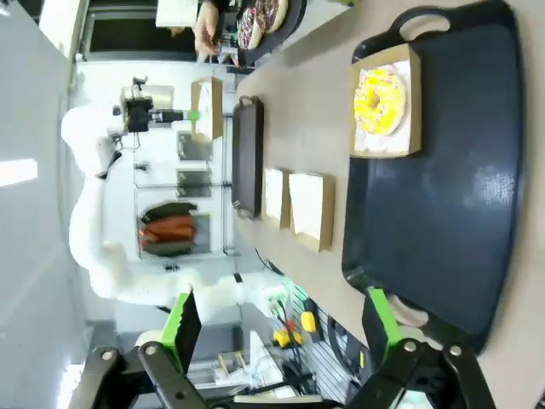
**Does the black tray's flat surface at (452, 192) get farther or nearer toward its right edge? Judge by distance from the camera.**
nearer

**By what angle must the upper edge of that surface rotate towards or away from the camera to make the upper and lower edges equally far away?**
0°

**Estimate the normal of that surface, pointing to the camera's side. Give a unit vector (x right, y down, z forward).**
[-0.93, 0.03, -0.38]

